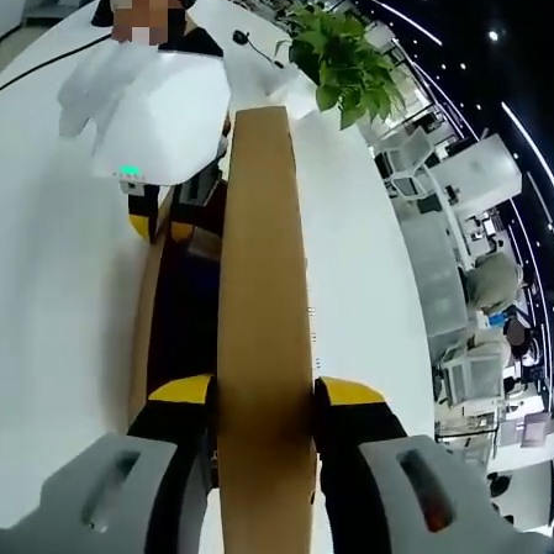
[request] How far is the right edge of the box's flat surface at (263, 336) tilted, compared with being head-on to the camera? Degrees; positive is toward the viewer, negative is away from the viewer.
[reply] 5
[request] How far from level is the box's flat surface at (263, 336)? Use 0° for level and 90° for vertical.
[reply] 43°
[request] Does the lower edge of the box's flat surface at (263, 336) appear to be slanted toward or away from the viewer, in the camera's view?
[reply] toward
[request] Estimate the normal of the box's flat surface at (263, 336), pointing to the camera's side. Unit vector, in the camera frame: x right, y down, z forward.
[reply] x=-0.05, y=-0.38, z=-0.92
